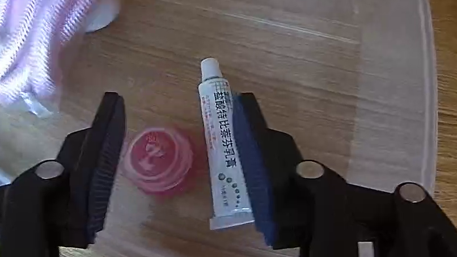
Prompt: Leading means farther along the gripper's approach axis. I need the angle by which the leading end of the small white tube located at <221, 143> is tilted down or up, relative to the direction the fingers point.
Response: up by 40 deg

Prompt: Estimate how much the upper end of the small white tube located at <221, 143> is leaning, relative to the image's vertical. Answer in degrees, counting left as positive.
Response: 6

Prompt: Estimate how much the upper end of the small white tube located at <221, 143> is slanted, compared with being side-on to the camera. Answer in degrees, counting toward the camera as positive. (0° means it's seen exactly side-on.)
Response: -15

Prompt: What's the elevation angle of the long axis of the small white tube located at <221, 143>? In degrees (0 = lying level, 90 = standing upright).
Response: 3 deg

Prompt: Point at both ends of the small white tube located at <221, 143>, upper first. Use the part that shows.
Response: <211, 57> and <230, 227>

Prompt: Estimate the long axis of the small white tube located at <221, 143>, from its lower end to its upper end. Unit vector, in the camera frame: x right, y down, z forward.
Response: (-0.13, -0.95, 0.29)

